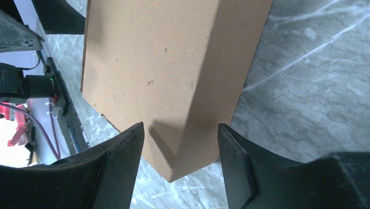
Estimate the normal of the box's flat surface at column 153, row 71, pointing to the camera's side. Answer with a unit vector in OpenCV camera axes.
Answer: x=-0.67, y=0.06, z=-0.74
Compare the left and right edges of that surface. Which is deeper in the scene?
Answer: left
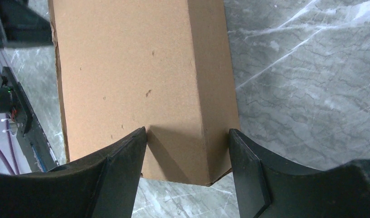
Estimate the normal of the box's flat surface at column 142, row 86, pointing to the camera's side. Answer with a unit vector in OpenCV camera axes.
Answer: x=-0.60, y=0.06, z=-0.80
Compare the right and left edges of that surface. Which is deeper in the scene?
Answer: left
